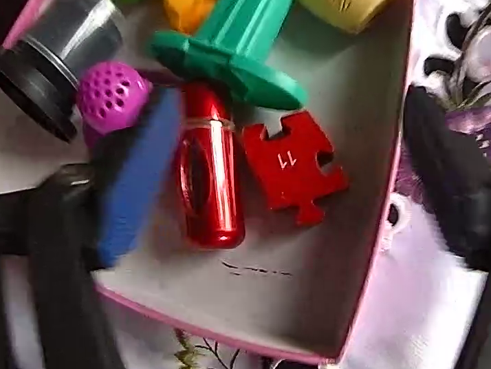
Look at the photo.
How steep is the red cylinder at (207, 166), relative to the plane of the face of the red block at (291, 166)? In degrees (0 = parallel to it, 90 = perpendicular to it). 1 deg.
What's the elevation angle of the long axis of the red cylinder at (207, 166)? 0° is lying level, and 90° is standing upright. 3 deg.
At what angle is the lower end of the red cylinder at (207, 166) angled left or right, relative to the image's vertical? Right by 4 deg.
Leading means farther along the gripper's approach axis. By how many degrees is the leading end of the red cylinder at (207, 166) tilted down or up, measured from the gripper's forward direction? Up by 39 deg.
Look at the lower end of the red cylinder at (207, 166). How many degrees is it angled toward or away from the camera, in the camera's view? Toward the camera by 13 deg.
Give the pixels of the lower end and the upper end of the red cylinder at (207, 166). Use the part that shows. (214, 249) and (203, 81)
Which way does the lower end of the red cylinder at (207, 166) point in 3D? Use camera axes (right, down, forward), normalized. [0.09, 0.98, -0.16]
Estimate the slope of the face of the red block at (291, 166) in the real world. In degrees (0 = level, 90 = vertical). 2 deg.
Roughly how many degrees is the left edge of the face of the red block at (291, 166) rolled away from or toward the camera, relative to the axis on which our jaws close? Away from the camera by 5 deg.
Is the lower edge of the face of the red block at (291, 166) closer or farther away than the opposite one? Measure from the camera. Closer.
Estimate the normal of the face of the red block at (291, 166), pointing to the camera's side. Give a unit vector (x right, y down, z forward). [-0.17, -0.16, -0.97]
